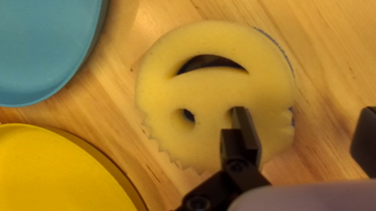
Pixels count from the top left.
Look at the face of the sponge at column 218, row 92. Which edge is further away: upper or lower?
the lower edge

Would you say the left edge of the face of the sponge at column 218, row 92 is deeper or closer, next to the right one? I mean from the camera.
deeper

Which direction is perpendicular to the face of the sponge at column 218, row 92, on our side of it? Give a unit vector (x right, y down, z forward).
[-0.28, 0.33, -0.90]

